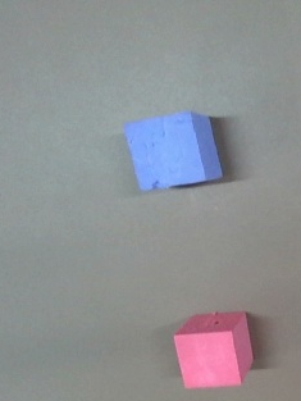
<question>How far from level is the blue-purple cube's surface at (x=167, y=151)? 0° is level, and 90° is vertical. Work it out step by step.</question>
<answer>Normal (right, down, forward): [-0.38, 0.11, -0.92]
Up: [-0.38, 0.12, -0.92]
Result: 1 degree.</answer>
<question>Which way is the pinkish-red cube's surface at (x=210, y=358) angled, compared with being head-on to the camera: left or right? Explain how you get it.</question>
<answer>Normal (right, down, forward): [-0.39, 0.12, -0.91]
Result: Left.</answer>
